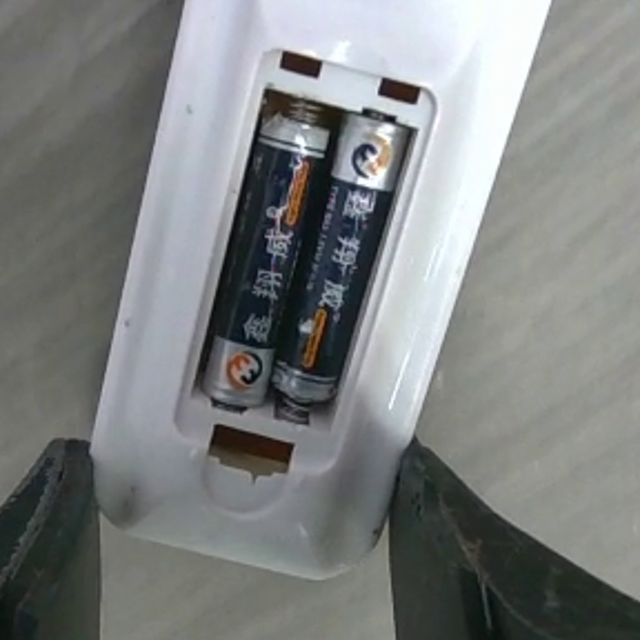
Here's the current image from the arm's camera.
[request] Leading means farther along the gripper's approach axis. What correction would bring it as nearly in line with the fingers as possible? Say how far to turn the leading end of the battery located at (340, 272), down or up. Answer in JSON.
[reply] {"turn": "down", "degrees": 57}
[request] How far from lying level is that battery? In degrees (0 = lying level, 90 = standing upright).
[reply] 4 degrees
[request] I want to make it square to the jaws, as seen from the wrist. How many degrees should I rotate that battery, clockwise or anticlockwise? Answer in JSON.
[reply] {"turn": "anticlockwise", "degrees": 19}
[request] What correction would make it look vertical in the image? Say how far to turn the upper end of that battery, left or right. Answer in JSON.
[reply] {"turn": "left", "degrees": 18}
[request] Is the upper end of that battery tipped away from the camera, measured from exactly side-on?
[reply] no
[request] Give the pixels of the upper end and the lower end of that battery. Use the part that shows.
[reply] (390, 117) and (291, 421)
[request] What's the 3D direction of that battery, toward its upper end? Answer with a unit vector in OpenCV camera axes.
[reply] x=0.30, y=-0.93, z=-0.22
